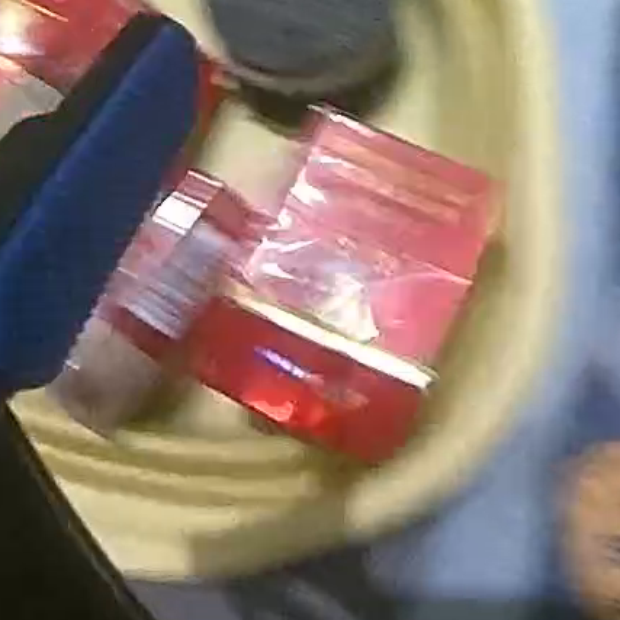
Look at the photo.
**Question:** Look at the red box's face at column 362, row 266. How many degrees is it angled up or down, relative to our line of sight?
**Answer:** Up by 11 degrees

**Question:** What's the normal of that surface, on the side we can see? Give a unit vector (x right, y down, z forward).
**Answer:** x=0.05, y=-0.13, z=-0.99

